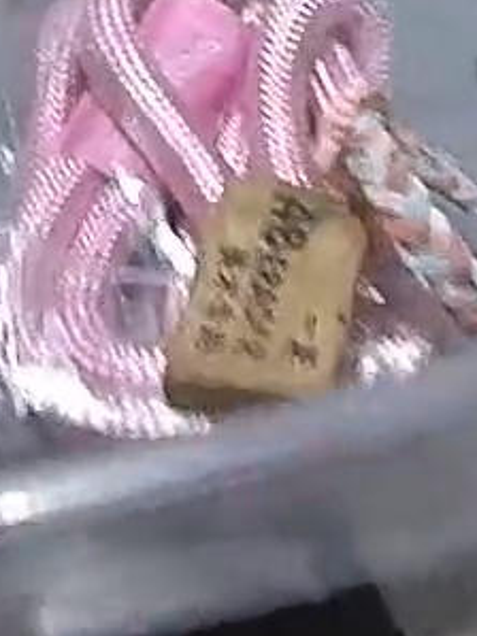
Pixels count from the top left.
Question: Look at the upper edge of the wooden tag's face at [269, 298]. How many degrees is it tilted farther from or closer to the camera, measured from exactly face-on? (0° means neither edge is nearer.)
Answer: farther by 36 degrees

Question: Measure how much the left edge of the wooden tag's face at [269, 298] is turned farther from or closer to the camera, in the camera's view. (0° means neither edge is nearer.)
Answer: closer by 5 degrees

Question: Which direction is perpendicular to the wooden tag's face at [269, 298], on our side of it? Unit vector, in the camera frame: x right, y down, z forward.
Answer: x=0.06, y=-0.57, z=-0.82

